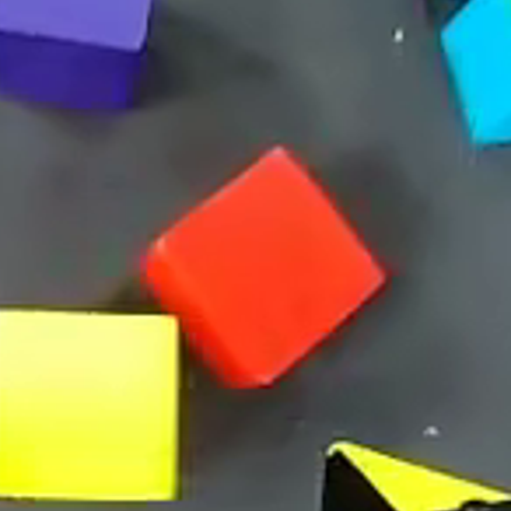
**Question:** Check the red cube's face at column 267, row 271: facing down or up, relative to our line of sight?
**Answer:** Up.

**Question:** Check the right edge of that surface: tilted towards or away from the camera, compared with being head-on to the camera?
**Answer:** Away.

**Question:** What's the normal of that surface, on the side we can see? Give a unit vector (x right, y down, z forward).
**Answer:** (0.24, -0.18, -0.95)

